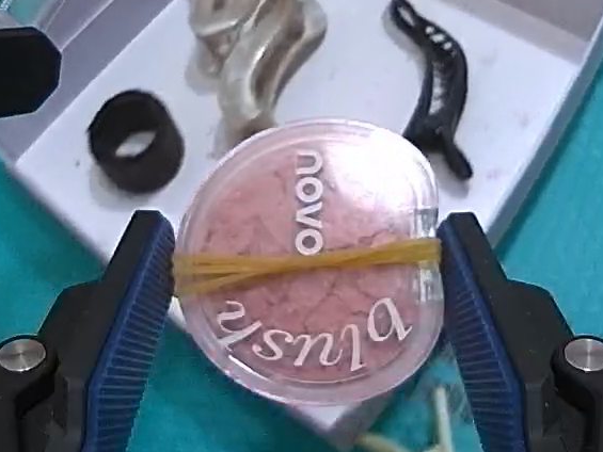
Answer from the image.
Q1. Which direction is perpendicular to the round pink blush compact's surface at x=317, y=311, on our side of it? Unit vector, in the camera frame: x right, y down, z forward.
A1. (-0.17, -0.24, -0.96)

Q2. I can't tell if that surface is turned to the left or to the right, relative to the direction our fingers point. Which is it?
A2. to the left

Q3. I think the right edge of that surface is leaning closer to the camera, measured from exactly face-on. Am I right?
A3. yes

